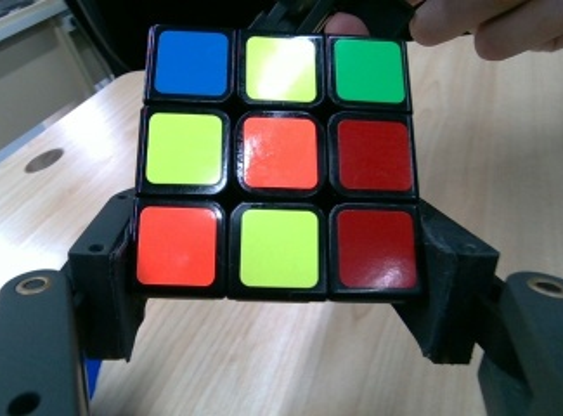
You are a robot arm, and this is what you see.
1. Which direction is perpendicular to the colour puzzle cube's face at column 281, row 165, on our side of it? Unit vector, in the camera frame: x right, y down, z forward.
[0.15, -0.23, -0.96]
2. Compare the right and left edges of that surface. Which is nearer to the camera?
The left edge.
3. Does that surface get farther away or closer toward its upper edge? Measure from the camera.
Farther away.
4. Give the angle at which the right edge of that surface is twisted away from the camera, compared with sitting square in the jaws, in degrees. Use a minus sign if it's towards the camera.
0
